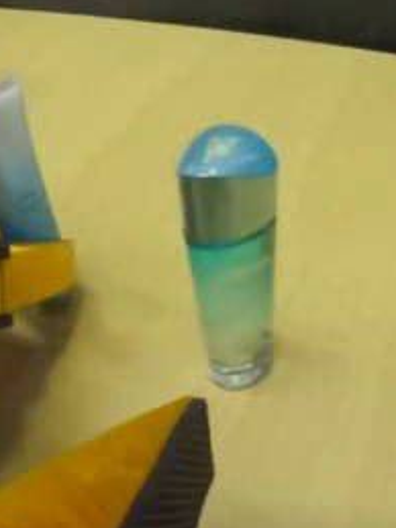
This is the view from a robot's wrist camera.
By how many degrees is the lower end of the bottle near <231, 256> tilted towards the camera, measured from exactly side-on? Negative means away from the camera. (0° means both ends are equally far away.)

-45

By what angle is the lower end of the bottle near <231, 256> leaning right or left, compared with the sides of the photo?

Right by 4 degrees.

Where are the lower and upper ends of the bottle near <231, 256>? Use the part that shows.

<242, 388> and <225, 125>

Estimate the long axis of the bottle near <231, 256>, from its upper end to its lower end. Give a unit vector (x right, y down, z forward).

[0.07, 0.73, 0.68]

